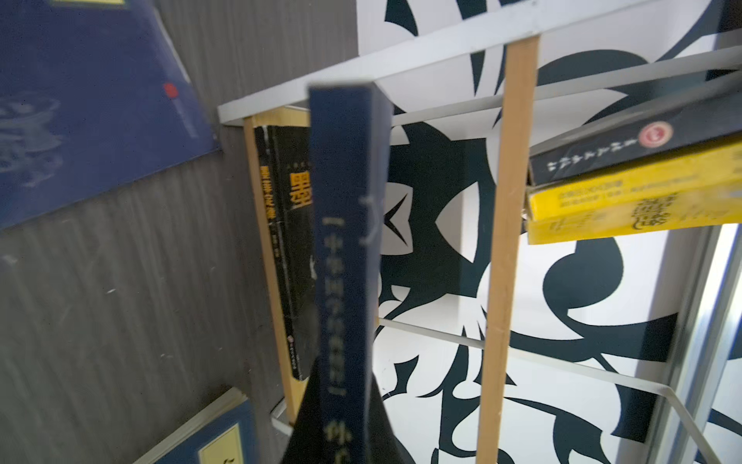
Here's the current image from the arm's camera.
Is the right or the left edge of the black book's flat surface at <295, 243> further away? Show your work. Normal (right, down, forward): x=0.86, y=0.11, z=-0.49
Result: right
